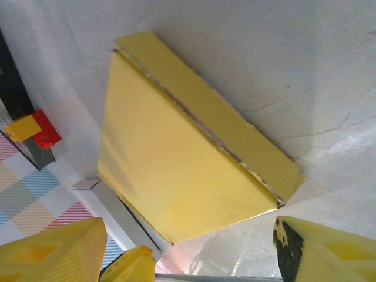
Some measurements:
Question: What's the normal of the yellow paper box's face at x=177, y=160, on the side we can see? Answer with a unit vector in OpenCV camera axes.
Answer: x=-0.58, y=0.55, z=-0.60

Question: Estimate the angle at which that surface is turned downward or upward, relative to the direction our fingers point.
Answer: 16 degrees downward

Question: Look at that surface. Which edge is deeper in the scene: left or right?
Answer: the left edge

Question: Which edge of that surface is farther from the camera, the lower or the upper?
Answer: the lower edge

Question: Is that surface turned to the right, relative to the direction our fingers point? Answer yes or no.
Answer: no

